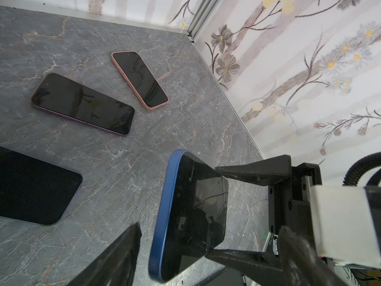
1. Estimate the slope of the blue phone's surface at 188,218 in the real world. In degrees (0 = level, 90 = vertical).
35 deg
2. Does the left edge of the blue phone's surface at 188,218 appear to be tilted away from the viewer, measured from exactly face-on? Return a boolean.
False
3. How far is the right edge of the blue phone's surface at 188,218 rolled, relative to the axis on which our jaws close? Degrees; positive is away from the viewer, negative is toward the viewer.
67
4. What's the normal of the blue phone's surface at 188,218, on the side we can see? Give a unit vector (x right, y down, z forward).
(0.87, 0.03, -0.48)
